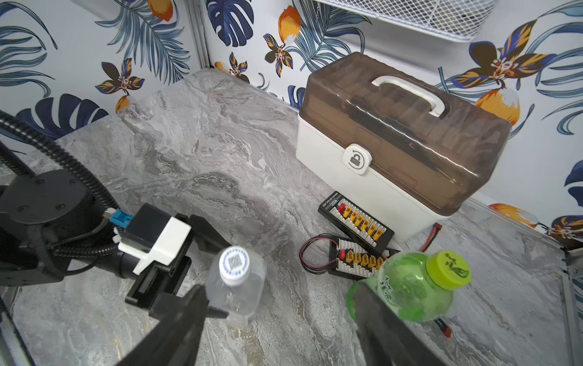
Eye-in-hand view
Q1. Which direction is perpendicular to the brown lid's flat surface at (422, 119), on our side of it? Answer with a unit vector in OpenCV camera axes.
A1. x=0.08, y=-0.59, z=-0.81

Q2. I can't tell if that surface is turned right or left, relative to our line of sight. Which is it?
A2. right

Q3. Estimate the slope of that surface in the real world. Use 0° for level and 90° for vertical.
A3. 2 deg

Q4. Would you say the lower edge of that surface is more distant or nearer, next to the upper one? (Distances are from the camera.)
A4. nearer

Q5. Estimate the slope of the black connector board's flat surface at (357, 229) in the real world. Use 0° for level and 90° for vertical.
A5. 7 deg

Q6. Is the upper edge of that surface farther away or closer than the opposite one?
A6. farther away

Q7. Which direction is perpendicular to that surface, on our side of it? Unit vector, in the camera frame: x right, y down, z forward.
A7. x=0.12, y=-0.69, z=-0.71

